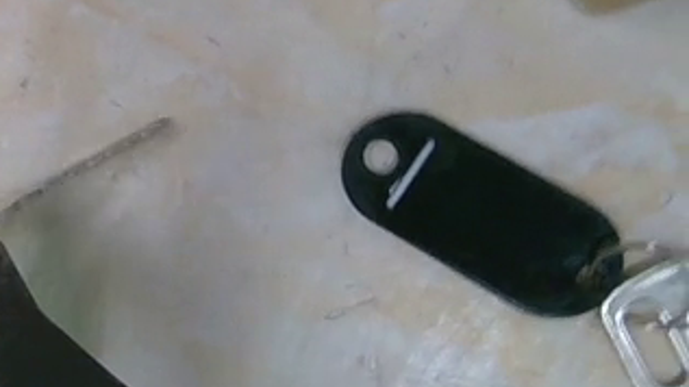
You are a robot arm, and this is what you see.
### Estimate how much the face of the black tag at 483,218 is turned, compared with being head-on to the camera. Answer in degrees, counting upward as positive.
-3

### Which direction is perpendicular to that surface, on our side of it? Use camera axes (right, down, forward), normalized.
[0.06, 0.02, -1.00]

